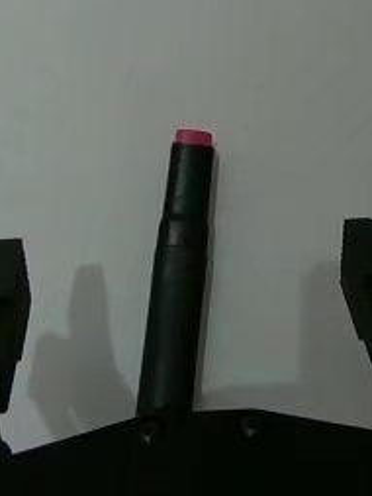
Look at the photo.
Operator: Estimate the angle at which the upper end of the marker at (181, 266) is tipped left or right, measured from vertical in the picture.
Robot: 6° right
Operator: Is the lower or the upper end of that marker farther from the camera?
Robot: upper
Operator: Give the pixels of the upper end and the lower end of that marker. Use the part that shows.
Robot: (195, 129) and (165, 418)
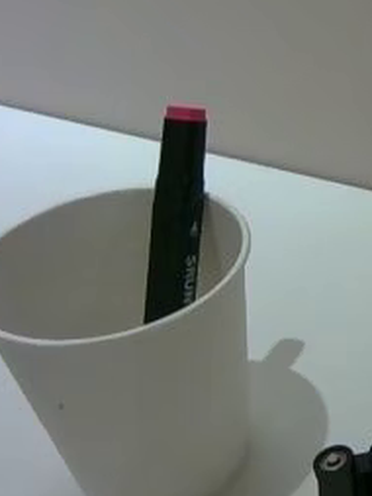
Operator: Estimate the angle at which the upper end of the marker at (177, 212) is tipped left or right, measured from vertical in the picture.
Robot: 5° right
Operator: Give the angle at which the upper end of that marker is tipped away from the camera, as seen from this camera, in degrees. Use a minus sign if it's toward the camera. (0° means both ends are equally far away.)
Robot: -6
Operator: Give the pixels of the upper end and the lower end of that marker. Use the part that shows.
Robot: (186, 106) and (167, 322)
